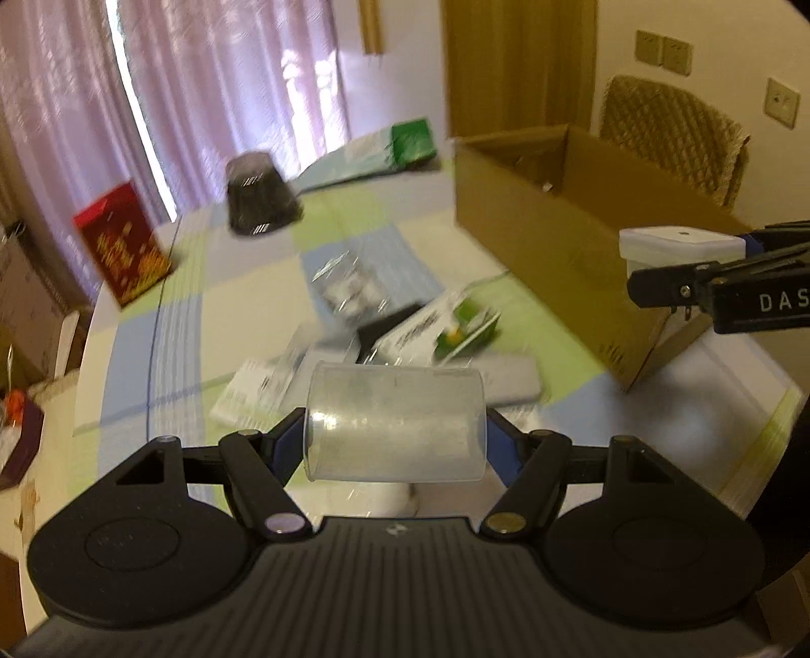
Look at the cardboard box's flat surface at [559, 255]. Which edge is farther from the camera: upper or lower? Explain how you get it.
Normal (right, down, forward): [-0.90, 0.38, -0.20]
Result: The lower edge
